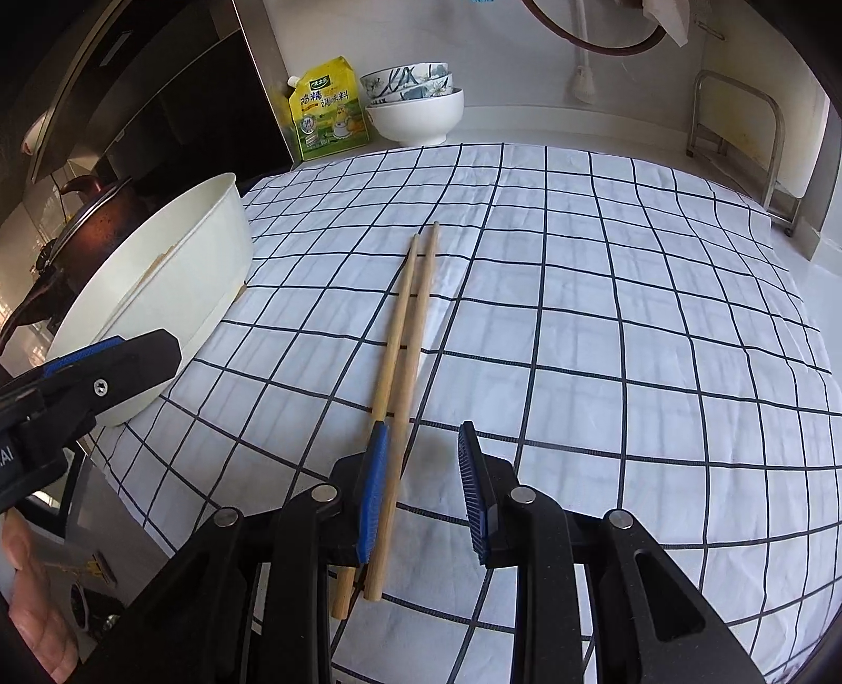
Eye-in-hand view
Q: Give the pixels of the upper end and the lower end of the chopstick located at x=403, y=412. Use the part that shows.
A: x=436, y=221 and x=373, y=601
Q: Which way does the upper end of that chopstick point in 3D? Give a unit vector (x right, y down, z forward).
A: x=0.13, y=-0.79, z=0.61
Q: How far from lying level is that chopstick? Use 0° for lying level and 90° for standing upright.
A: 0°.
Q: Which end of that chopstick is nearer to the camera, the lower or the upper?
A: Lower.
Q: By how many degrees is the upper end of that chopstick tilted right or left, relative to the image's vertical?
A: 9° right.
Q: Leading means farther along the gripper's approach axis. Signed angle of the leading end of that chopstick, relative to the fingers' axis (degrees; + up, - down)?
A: 41
